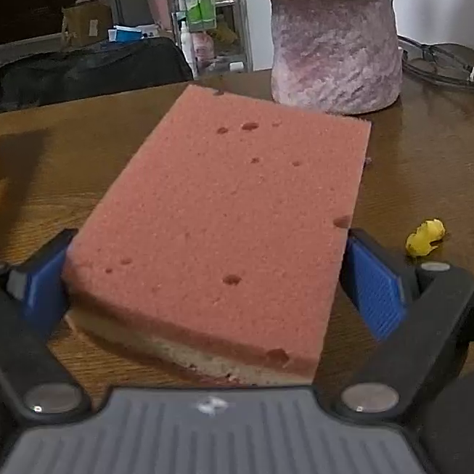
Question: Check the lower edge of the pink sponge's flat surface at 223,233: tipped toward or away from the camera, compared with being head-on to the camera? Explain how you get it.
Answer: Normal (right, down, forward): (0.05, -0.67, -0.74)
Result: Toward

